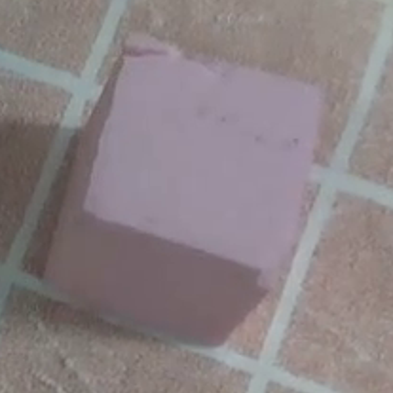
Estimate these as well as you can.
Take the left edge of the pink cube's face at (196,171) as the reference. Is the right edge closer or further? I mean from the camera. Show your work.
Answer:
Normal (right, down, forward): [0.29, -0.43, -0.85]
Result: further
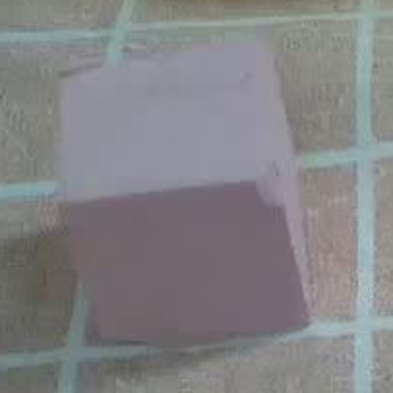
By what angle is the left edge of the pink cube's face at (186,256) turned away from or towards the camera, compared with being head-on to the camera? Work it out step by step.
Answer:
Normal (right, down, forward): [-0.03, 0.69, -0.72]
Result: 3 degrees away
